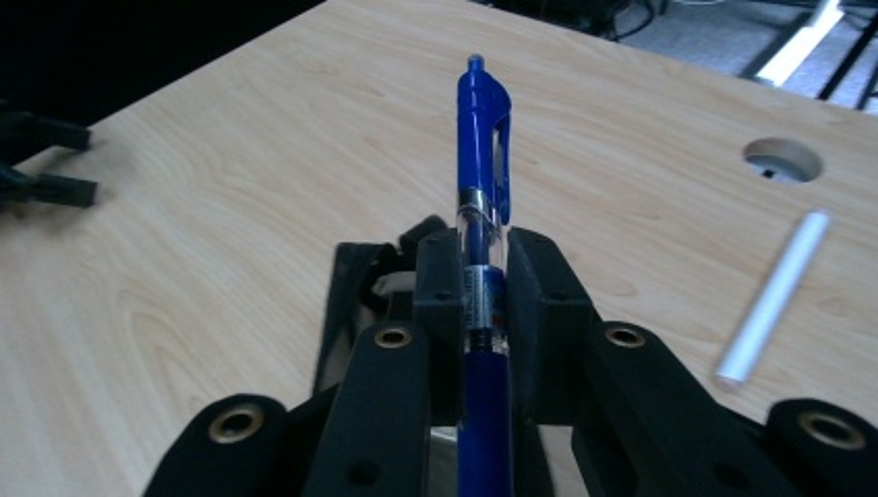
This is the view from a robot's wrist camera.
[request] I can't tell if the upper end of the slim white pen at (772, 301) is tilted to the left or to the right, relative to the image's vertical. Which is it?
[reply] to the right
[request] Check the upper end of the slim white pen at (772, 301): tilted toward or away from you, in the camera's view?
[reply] away from me
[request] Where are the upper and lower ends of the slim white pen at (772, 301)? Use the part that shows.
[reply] (822, 210) and (725, 386)
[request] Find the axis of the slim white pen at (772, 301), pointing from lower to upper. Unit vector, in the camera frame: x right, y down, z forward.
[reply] x=0.67, y=-0.63, z=0.39
